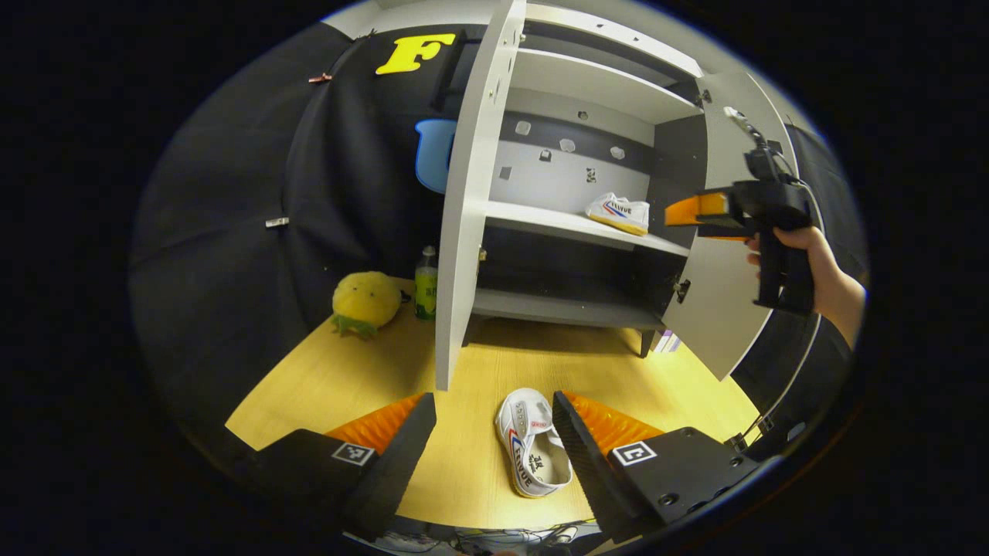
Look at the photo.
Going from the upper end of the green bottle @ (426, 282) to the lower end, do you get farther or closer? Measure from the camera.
farther
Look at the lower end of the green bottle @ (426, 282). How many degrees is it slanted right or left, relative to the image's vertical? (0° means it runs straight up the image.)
left by 4°
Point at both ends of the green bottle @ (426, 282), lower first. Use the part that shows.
(424, 319) and (429, 246)
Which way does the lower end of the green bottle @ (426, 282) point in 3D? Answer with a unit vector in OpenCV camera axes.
x=-0.15, y=0.94, z=0.31
